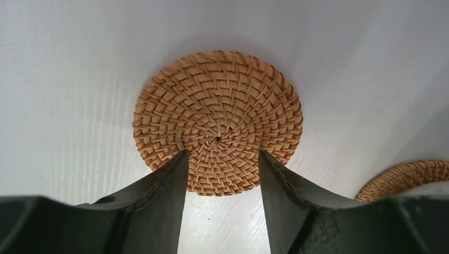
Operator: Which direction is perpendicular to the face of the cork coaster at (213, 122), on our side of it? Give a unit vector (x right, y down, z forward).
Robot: [0.06, 0.47, -0.88]
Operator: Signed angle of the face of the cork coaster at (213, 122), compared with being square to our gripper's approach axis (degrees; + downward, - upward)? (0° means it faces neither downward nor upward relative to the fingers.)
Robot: -22
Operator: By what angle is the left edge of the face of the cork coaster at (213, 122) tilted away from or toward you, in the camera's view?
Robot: 1° toward
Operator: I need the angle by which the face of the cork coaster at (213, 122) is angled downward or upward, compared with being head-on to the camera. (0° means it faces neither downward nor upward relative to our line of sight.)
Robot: 27° down
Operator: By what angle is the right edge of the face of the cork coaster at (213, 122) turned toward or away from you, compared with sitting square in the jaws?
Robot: 4° away
